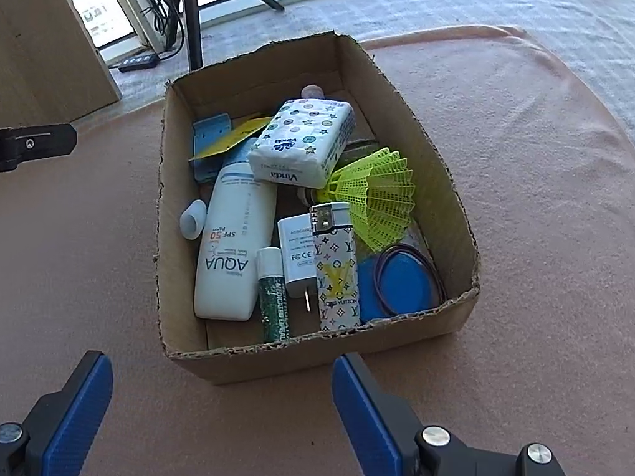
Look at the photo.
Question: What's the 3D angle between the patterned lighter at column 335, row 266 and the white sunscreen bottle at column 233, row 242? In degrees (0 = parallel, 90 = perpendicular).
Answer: 28 degrees.

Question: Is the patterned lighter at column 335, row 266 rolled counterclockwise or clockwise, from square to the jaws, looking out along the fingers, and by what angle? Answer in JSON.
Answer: {"direction": "CCW", "degrees": 5}

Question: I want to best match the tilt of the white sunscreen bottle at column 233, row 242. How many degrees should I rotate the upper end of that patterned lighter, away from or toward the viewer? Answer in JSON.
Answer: {"turn": "away", "degrees": 26}

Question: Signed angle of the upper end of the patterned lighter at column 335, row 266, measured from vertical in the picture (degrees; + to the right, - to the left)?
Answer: -5

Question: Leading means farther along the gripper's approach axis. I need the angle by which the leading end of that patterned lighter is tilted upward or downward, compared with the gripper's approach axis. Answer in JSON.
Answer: {"direction": "up", "degrees": 73}

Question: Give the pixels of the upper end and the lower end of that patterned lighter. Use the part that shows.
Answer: column 329, row 203 and column 340, row 330

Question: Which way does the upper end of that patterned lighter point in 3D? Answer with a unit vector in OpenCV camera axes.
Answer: x=-0.10, y=-0.99, z=0.06

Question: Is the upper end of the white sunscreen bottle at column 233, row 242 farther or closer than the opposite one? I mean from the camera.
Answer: Farther.

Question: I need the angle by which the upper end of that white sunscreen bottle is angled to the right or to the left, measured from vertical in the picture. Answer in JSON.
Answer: {"direction": "right", "degrees": 13}

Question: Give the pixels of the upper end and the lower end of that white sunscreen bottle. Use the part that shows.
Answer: column 251, row 163 and column 215, row 321

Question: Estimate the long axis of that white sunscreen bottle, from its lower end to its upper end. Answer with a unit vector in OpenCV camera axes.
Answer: x=0.10, y=-0.87, z=0.48

